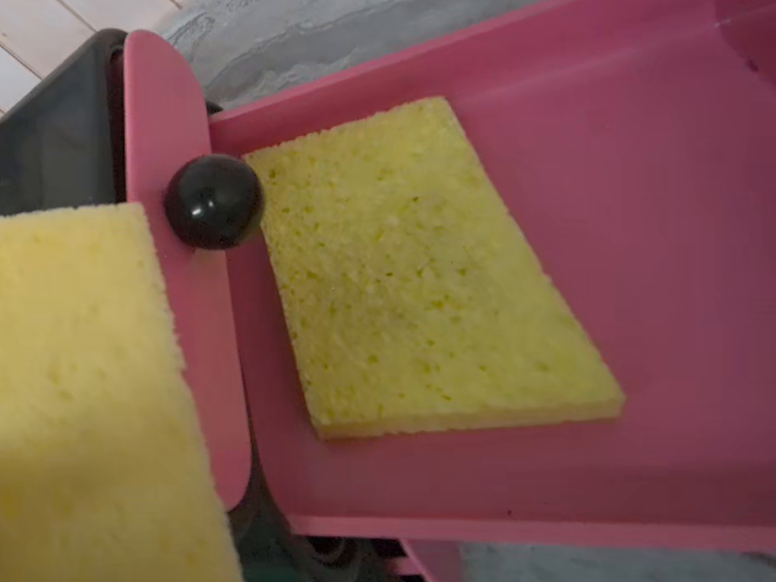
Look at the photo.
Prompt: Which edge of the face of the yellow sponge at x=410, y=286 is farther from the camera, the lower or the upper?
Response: the upper edge

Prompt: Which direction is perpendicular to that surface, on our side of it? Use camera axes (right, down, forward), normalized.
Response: [-0.17, -0.38, -0.91]

